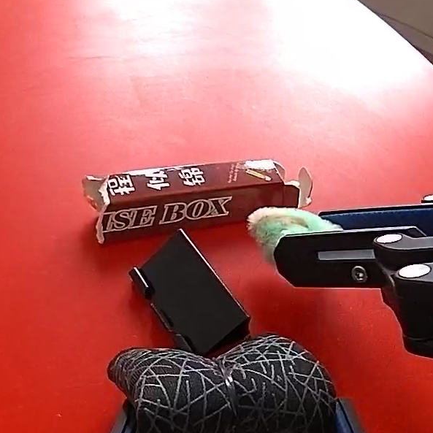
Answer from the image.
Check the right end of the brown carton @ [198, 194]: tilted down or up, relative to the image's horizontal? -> Up
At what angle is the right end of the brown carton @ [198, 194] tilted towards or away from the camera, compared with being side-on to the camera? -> 19 degrees away from the camera
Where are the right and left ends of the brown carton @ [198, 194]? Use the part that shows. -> [312, 180] and [86, 213]
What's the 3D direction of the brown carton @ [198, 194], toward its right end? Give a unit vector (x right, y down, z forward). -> [0.93, -0.15, 0.34]
